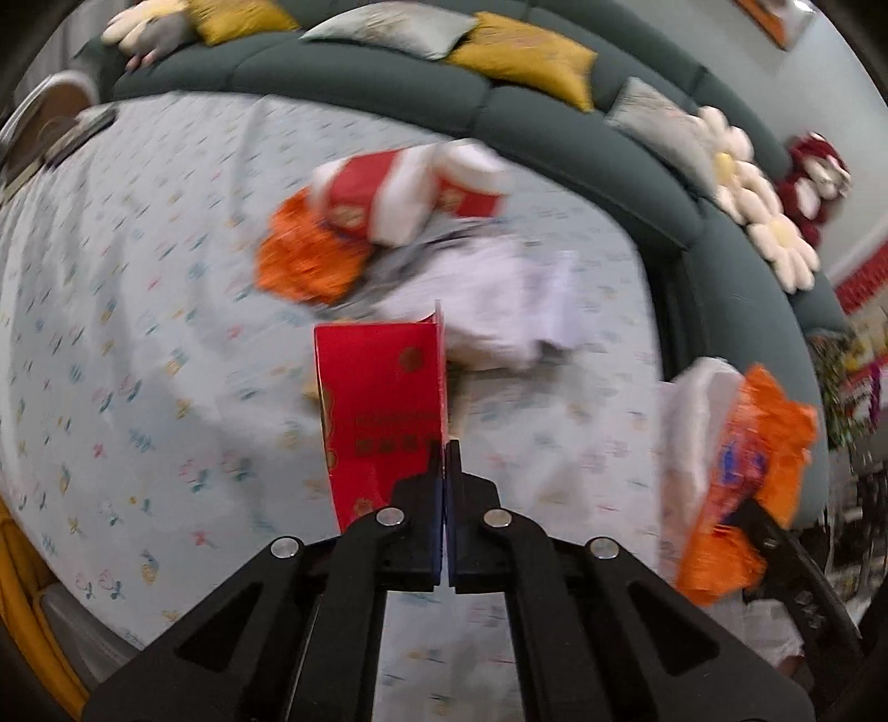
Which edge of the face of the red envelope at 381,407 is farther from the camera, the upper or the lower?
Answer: lower
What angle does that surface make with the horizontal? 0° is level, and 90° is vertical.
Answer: 33 degrees
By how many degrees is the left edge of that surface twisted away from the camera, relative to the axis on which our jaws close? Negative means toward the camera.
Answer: -3
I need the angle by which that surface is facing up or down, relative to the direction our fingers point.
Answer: up by 10 degrees
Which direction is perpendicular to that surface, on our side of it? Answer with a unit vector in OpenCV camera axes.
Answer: (0.06, 0.09, -0.99)
